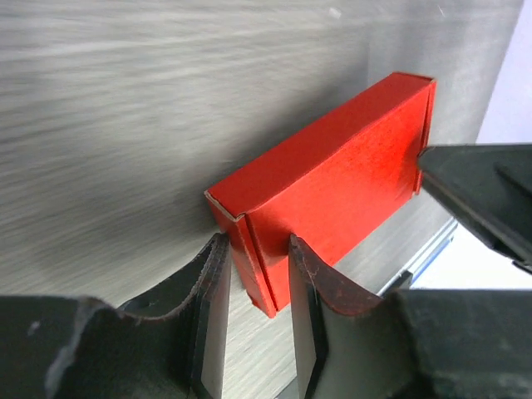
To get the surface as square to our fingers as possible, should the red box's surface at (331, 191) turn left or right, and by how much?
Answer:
turn it 38° left
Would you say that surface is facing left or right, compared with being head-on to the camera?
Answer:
right
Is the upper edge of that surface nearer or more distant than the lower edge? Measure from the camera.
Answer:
nearer
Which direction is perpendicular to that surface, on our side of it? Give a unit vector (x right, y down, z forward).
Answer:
[0.61, 0.44, -0.65]
